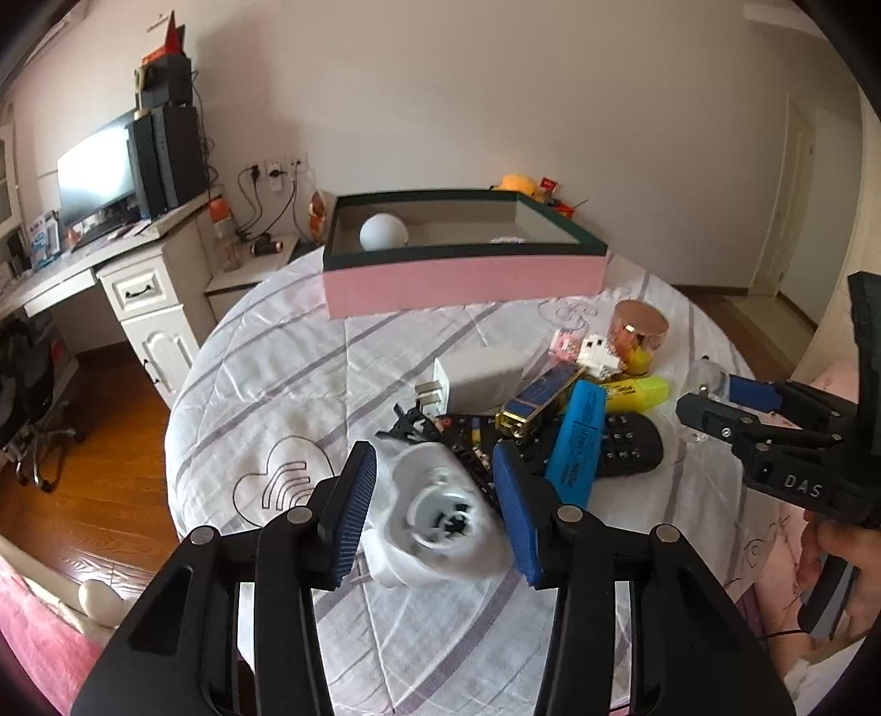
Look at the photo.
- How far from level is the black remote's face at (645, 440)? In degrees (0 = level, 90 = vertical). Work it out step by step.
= Normal (right, down, forward): x=0.01, y=-0.75, z=-0.66
Up: x=0.02, y=-0.76, z=-0.65
Result: 1 deg
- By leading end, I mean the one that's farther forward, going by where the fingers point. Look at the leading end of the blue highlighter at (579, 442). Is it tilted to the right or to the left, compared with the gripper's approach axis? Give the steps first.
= Ends: upper (592, 381); lower (562, 503)
Axis, lower to upper (right, down, forward): x=0.42, y=-0.70, z=0.57
Fingers: x=-0.04, y=-0.25, z=0.97
Result: Right
